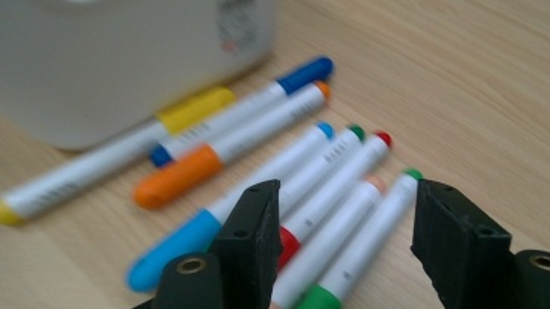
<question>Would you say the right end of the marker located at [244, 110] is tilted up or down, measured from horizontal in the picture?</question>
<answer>up</answer>
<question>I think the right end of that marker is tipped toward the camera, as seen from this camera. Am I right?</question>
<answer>nope</answer>
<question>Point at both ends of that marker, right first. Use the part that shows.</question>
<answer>[331, 61] and [152, 162]</answer>
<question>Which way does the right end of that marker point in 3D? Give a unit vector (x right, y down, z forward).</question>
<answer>[0.78, -0.52, 0.34]</answer>
